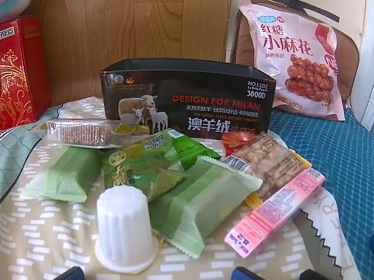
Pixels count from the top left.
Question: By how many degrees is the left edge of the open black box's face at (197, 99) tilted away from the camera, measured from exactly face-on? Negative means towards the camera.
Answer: -3

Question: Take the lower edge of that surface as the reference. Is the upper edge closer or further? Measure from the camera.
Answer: Closer.

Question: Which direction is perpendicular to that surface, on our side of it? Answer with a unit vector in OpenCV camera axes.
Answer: x=0.00, y=0.43, z=-0.90

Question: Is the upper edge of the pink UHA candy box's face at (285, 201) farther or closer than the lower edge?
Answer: Farther.

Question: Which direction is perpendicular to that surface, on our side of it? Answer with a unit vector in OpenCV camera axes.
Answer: x=0.06, y=-0.87, z=-0.48

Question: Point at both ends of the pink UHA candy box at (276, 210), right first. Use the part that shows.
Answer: (318, 169) and (232, 250)

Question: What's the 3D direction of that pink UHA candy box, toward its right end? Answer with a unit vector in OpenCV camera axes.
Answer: x=0.73, y=-0.31, z=0.60

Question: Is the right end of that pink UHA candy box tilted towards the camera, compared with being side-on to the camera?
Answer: No.

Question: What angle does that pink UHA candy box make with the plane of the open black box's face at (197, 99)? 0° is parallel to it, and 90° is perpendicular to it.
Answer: 43 deg.

